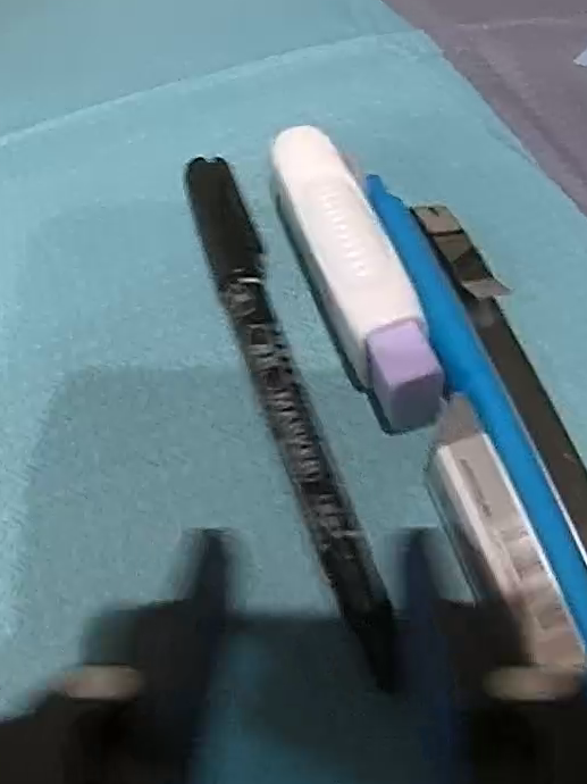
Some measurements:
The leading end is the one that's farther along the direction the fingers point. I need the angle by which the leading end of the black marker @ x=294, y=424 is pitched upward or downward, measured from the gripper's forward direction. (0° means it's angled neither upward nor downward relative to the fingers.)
43° upward
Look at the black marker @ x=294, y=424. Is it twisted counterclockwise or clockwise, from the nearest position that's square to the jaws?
counterclockwise
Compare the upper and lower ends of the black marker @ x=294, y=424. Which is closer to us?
the lower end
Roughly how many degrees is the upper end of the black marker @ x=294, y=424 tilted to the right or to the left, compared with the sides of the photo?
20° to the left
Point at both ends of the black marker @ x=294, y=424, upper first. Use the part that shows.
x=198, y=158 and x=395, y=689
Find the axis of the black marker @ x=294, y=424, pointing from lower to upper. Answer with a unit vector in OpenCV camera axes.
(-0.31, -0.82, 0.49)
